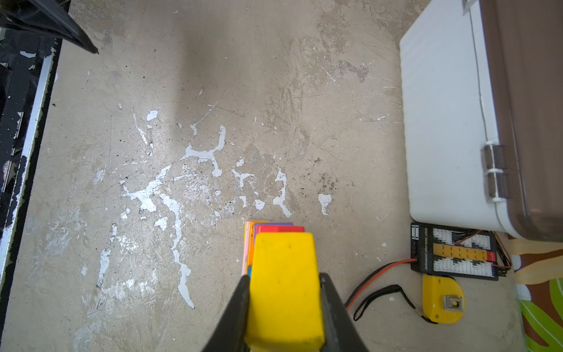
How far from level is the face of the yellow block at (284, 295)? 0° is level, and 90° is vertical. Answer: 36 degrees
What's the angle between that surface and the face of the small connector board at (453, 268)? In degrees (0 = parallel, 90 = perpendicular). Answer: 37 degrees
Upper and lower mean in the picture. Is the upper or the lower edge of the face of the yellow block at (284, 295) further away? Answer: the upper edge
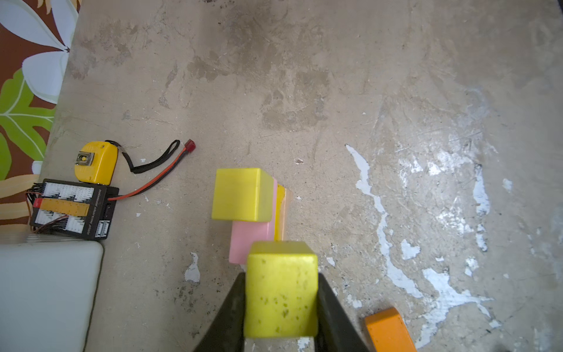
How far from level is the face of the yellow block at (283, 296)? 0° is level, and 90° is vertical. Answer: 17 degrees
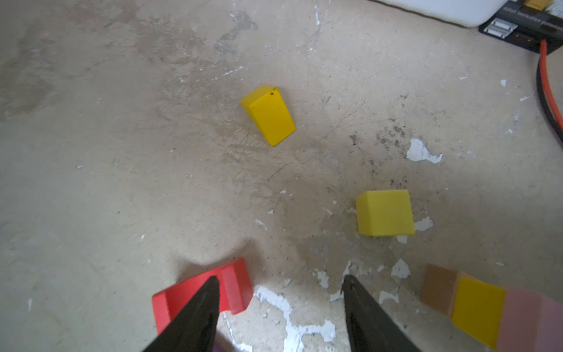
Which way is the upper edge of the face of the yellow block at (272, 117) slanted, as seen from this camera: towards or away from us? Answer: towards us
